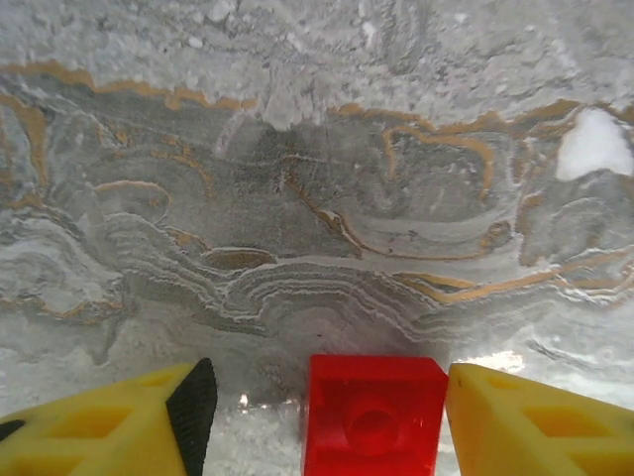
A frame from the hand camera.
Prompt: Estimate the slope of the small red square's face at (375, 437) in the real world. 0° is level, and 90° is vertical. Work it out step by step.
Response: Normal (right, down, forward): [0.08, 0.18, -0.98]
Up: [0.09, 0.16, -0.98]
Result: 1 degree.

